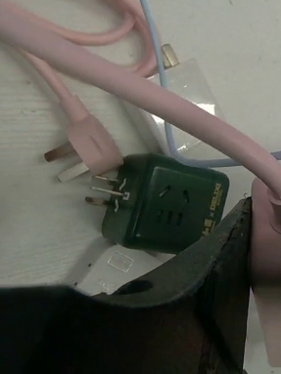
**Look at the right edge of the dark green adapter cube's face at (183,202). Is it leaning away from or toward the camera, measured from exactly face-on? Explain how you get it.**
Normal (right, down, forward): x=0.30, y=0.04, z=-0.95
Result: Away from the camera

